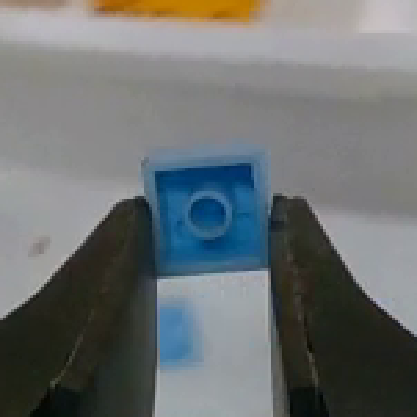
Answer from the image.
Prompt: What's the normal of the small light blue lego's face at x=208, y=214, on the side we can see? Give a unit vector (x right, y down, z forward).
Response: (-0.09, 0.00, -1.00)

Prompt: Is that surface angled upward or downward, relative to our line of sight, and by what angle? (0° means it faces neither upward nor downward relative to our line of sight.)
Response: downward by 1 degree

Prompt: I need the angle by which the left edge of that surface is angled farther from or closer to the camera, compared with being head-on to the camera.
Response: farther from the camera by 5 degrees

